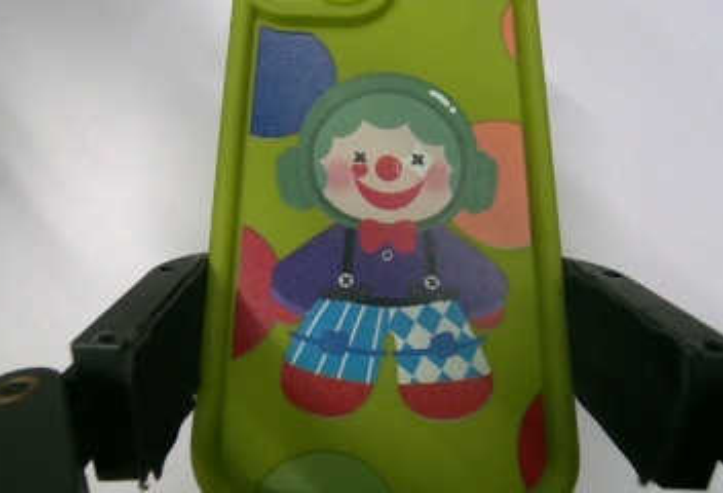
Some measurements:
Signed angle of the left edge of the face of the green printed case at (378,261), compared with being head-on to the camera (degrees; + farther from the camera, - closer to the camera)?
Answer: -6
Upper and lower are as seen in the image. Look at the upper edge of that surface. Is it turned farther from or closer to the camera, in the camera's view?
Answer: Farther
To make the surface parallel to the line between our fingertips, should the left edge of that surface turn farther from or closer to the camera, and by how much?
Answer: 0 degrees
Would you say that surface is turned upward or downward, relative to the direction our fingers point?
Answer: Up
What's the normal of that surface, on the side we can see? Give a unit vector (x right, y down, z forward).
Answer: (0.06, -0.24, -0.97)
